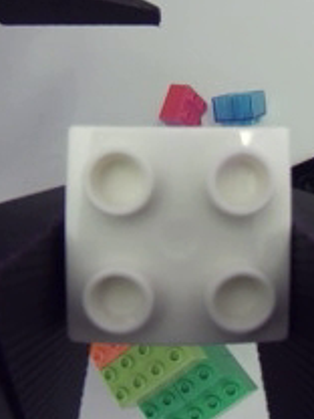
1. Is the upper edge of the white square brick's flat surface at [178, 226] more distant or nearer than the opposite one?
nearer
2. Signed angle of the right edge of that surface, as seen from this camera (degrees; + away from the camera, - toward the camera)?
2
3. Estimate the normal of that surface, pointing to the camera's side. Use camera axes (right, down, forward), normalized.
(0.00, 0.13, -0.99)
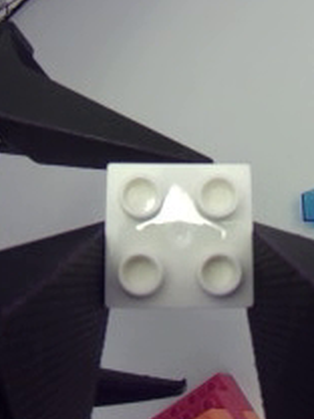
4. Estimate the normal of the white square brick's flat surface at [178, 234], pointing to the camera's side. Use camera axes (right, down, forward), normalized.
(-0.02, -0.08, -1.00)
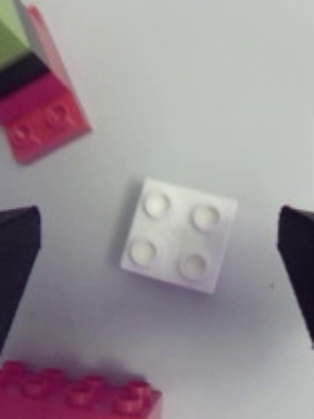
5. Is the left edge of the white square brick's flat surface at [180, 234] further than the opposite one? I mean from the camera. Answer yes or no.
yes
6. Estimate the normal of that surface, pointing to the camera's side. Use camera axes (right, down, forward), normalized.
(-0.19, 0.05, -0.98)
